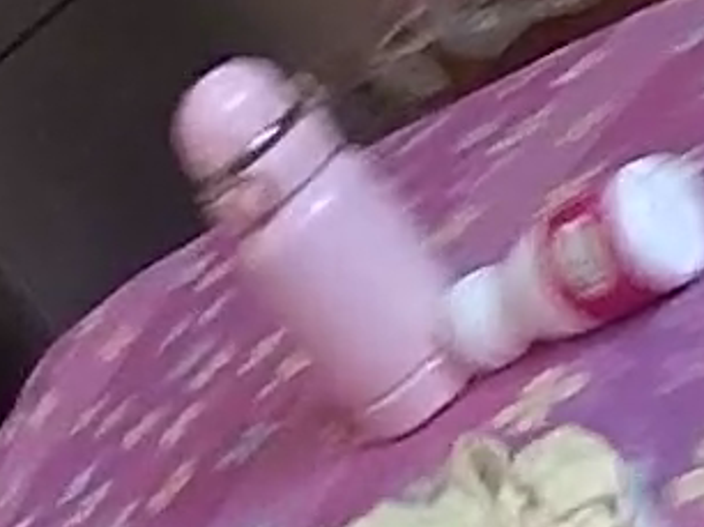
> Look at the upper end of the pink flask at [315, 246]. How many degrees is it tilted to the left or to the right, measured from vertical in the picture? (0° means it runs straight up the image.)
32 degrees left
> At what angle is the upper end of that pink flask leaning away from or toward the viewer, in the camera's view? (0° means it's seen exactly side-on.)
8 degrees toward
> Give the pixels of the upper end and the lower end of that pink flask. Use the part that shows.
[210, 70] and [429, 418]
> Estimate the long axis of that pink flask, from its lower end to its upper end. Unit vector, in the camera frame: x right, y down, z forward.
[-0.56, -0.81, -0.15]
